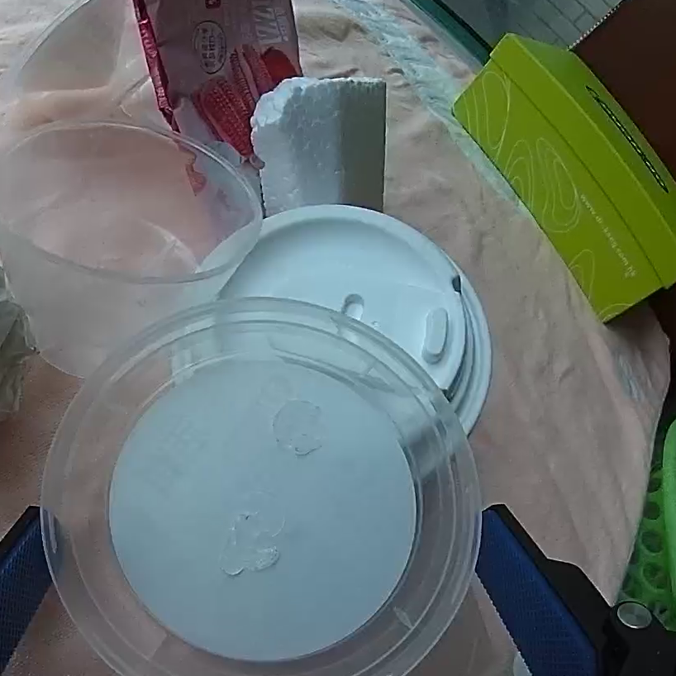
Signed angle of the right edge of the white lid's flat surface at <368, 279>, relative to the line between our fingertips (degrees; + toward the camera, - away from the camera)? 11
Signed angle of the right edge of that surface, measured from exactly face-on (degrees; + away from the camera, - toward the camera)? 0
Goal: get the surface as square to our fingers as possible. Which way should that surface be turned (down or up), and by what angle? Turn it down by 40 degrees
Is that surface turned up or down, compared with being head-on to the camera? Up
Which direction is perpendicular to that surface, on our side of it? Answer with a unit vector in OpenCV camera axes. [-0.04, -0.47, -0.88]
